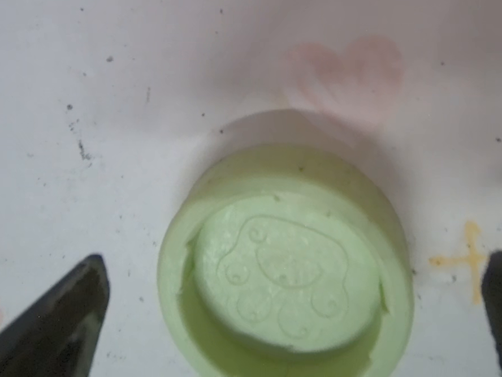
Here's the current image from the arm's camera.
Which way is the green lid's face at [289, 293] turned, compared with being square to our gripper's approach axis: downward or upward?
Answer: Up
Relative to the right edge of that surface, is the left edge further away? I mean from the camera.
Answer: Yes
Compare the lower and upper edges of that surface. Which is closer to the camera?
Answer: Upper
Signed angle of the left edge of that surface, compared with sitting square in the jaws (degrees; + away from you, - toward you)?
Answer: 9
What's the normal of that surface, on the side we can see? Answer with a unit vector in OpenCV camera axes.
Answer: (-0.26, 0.46, -0.85)
